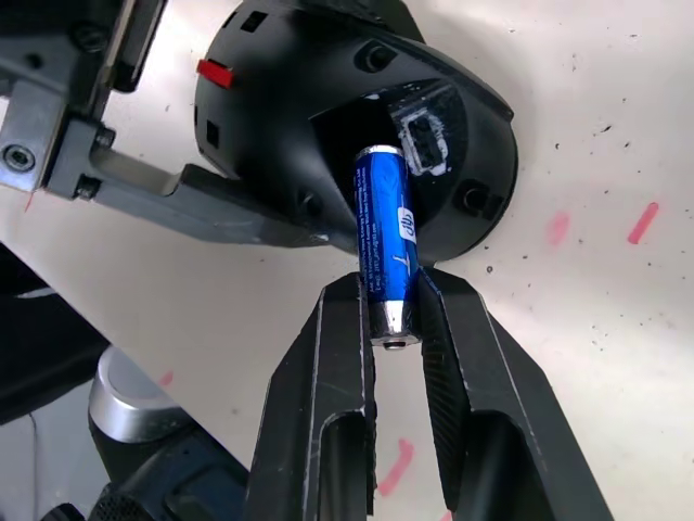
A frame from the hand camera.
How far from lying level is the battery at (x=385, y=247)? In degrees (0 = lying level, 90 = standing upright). 17 deg
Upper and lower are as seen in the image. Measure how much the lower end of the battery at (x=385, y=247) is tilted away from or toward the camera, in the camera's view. toward the camera by 20 deg
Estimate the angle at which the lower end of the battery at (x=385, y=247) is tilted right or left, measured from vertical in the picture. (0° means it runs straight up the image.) right by 4 deg
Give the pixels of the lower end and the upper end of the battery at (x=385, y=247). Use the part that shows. (x=391, y=348) and (x=378, y=145)
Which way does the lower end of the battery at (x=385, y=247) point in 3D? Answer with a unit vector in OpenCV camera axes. [0.03, 0.95, -0.31]
